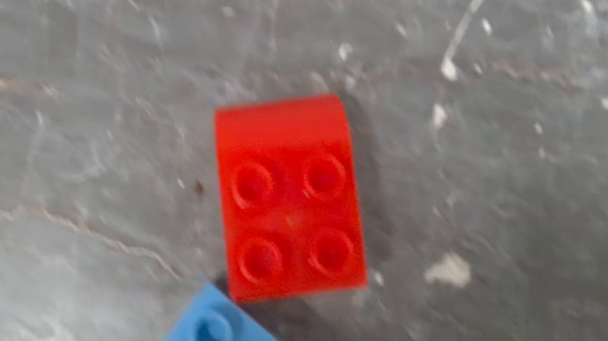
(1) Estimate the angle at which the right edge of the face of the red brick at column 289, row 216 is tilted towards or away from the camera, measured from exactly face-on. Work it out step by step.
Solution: Normal (right, down, forward): [0.08, -0.17, -0.98]
Result: away by 3 degrees
